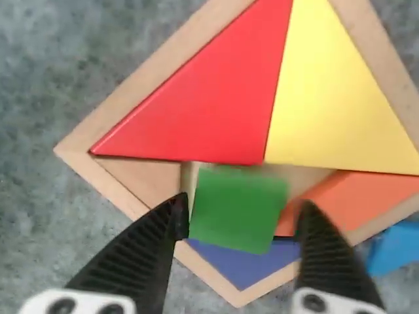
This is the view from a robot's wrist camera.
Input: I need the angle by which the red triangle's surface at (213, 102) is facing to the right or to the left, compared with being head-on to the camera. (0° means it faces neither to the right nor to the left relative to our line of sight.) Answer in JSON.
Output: {"direction": "none", "degrees": 0}
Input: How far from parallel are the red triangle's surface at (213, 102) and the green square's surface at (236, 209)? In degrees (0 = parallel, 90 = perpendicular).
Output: 4°
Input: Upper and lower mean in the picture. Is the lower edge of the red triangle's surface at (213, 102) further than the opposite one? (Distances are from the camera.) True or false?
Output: true
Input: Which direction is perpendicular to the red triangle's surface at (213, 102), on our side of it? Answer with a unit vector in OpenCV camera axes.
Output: (-0.01, 0.45, -0.89)
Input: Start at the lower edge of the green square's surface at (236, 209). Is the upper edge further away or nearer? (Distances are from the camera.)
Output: nearer
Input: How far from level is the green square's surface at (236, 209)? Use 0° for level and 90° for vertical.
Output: 4°
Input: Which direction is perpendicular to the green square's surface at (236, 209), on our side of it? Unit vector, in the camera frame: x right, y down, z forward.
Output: (-0.04, 0.40, -0.92)
